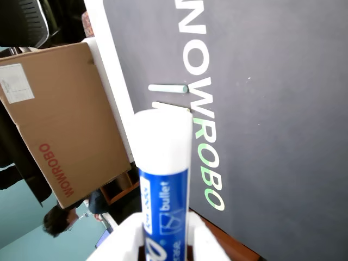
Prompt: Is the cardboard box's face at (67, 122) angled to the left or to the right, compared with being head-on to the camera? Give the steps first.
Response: Normal (right, down, forward): [0.68, 0.19, -0.71]
Result: to the right

